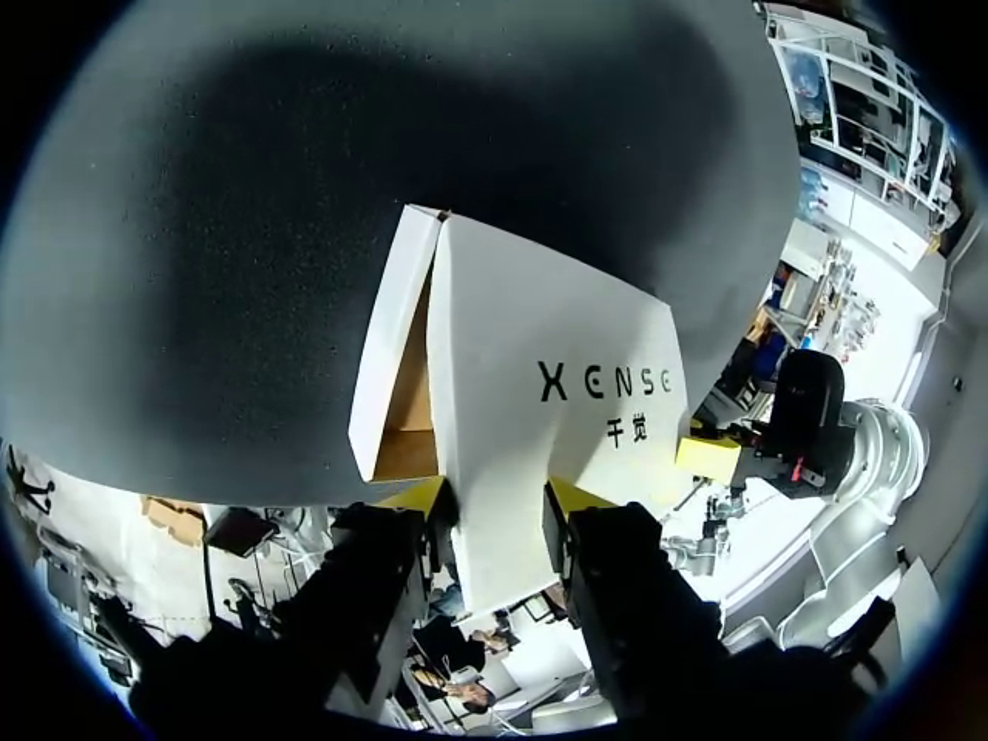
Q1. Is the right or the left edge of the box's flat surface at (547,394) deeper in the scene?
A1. right

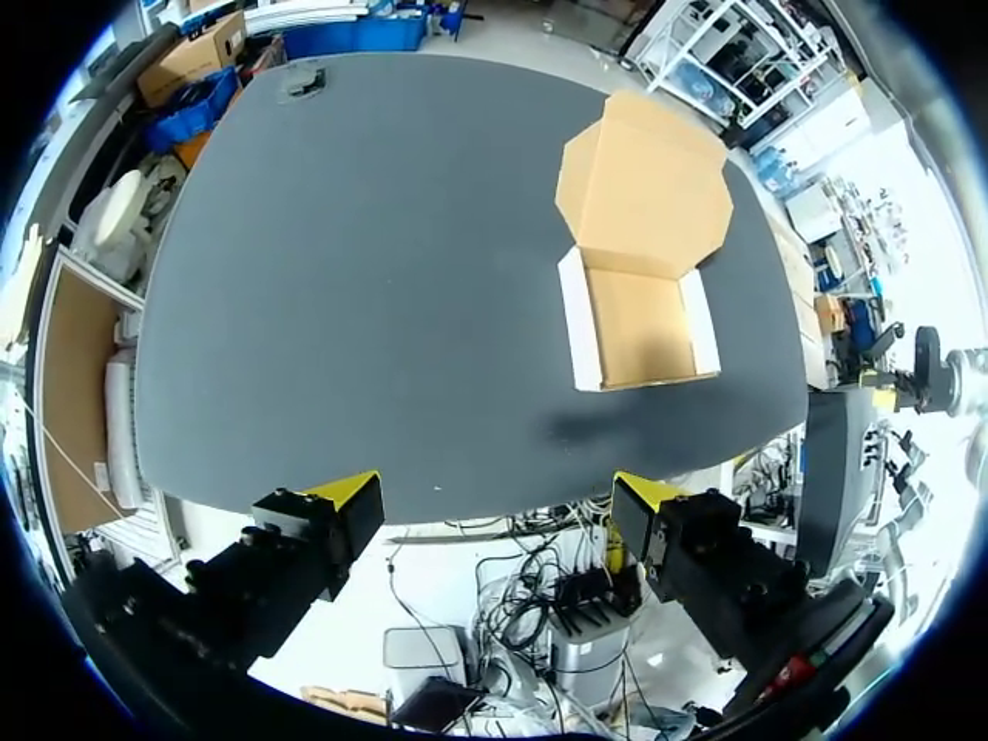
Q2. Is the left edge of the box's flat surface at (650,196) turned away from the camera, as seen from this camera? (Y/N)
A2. N

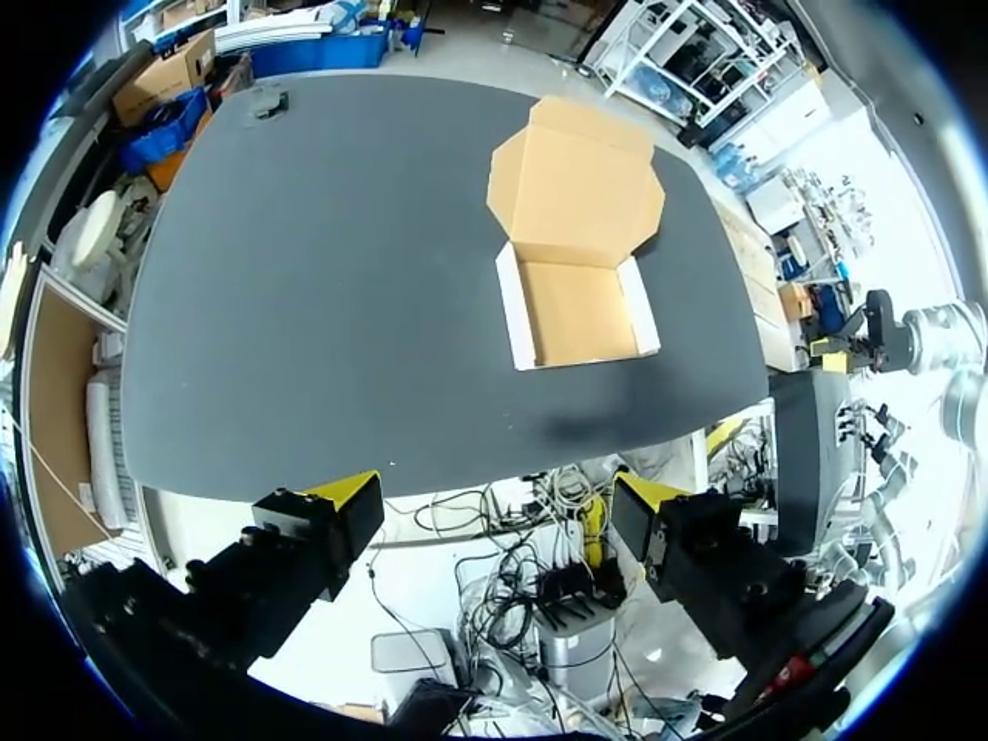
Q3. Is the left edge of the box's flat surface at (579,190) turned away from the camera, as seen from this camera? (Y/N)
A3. N

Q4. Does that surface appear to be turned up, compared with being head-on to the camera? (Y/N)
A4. N

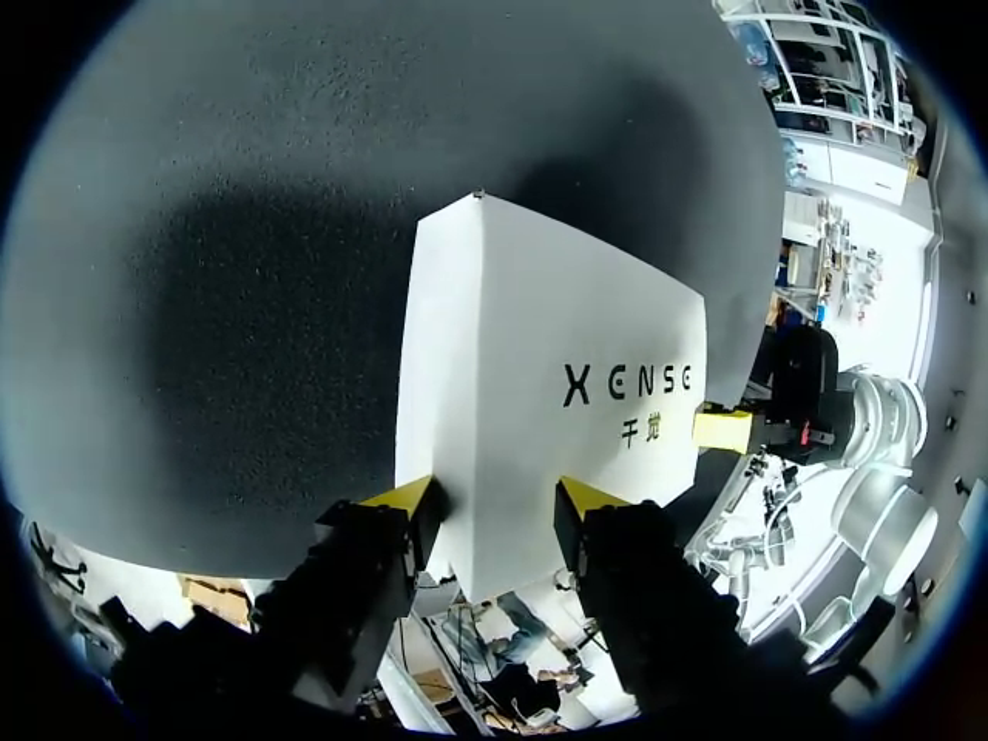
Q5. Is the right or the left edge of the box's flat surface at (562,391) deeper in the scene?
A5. right

